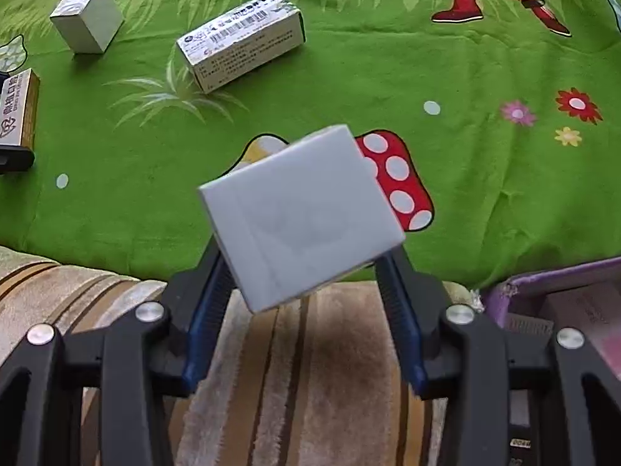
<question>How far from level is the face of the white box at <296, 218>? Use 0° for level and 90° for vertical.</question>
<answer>8°</answer>
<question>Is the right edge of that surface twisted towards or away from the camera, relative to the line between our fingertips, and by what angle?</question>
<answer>1° towards the camera</answer>
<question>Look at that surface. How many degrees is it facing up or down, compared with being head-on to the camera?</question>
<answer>13° up</answer>
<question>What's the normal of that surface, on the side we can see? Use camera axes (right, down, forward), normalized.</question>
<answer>[-0.01, -0.18, -0.98]</answer>
